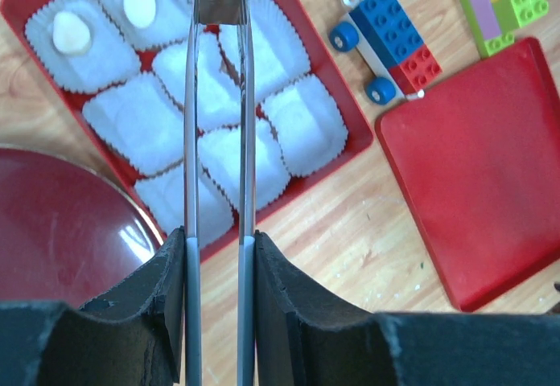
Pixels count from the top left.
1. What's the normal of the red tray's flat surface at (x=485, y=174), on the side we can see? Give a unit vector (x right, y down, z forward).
[0.28, 0.10, -0.95]
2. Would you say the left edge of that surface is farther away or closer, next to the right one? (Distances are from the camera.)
closer
